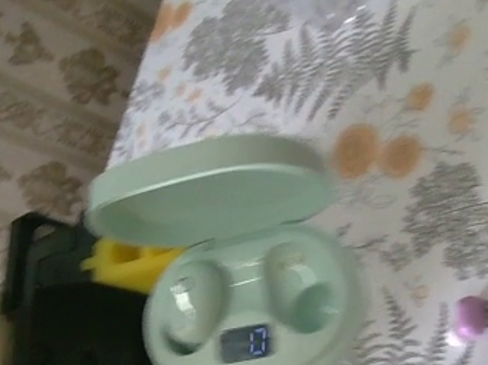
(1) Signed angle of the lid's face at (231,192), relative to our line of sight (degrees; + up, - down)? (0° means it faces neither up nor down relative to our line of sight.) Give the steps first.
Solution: Normal (right, down, forward): x=0.03, y=0.88, z=-0.48
Result: -62
